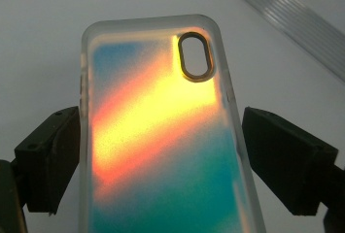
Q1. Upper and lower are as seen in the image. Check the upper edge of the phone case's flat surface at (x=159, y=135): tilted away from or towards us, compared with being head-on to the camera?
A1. away

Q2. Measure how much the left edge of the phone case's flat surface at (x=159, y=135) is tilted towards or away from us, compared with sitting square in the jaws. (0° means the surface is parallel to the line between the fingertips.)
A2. away by 1 degree

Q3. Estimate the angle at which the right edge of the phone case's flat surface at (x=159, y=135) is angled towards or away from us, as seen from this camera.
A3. away by 4 degrees

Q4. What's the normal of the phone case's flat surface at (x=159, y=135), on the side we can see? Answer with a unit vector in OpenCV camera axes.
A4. x=0.13, y=-0.32, z=-0.94

